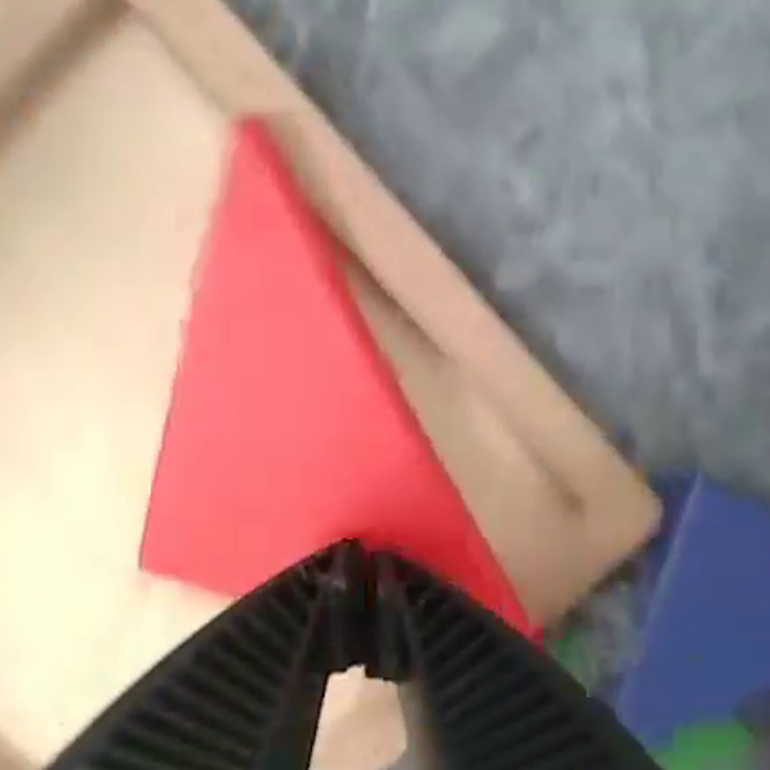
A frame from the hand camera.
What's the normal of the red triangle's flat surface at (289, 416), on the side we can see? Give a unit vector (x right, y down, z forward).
(-0.04, 0.18, -0.98)
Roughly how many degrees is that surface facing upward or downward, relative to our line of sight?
13 degrees downward
